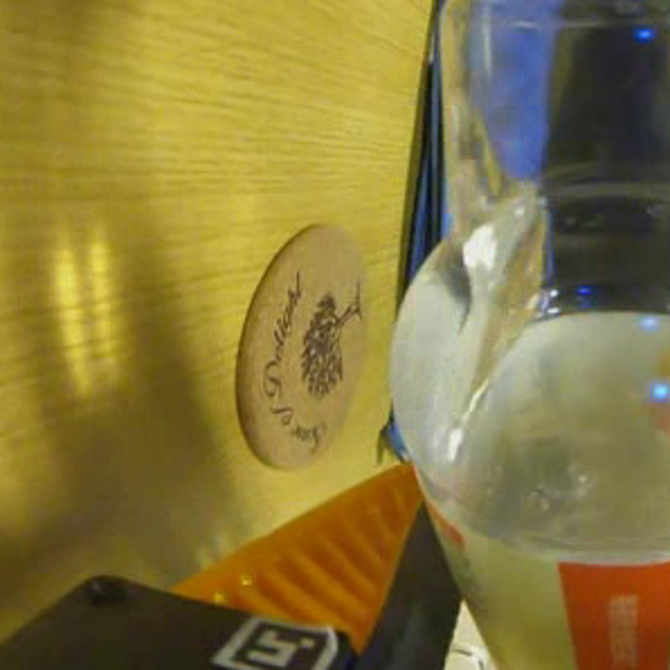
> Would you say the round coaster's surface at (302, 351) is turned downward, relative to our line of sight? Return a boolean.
true
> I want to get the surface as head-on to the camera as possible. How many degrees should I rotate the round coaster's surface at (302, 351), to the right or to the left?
turn it to the left by 66°
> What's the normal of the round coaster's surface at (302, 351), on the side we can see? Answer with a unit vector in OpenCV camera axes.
(0.90, 0.24, -0.37)
